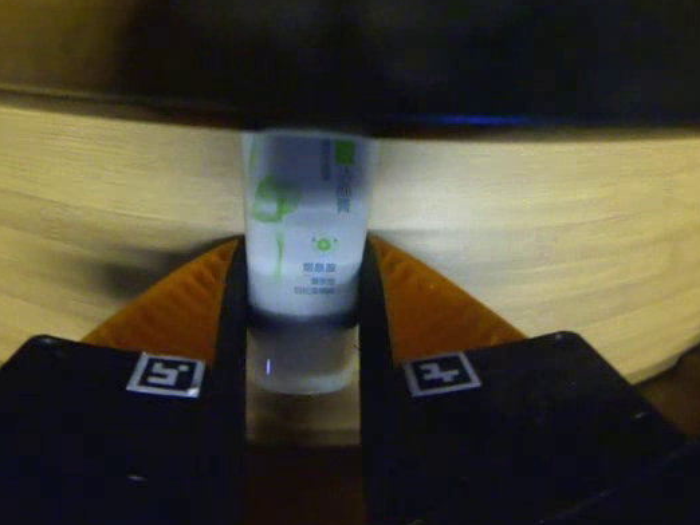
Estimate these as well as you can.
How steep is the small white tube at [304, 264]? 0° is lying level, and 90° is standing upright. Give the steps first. Ends: upper [304, 133]; lower [305, 393]
Axis, lower to upper (right, down, forward): (0.02, -0.90, -0.45)
Up: (0.09, 0.36, -0.93)
Result: 5°
